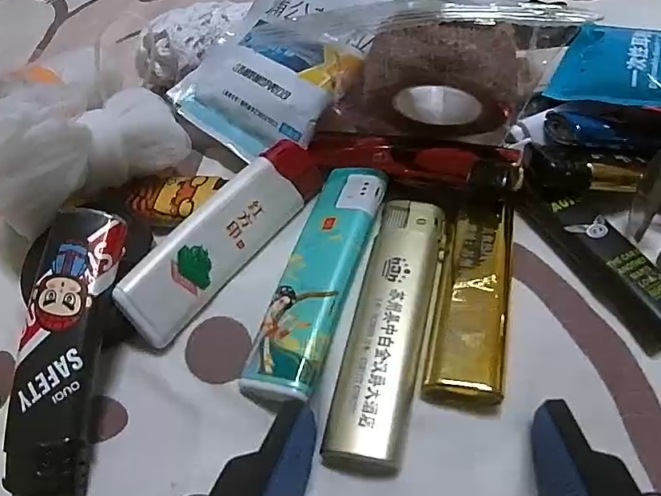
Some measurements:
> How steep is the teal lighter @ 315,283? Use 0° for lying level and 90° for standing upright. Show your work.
Ends: upper 363,164; lower 271,403
Axis, lower to upper (right, down, forward): (0.30, -0.76, 0.58)
Up: (-0.13, -0.62, -0.77)
Result: 1 degree
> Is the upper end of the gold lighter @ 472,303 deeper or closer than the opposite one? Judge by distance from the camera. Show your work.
Ends: upper 484,202; lower 459,405
Axis, lower to upper (right, down, forward): (0.27, -0.74, 0.61)
Result: deeper
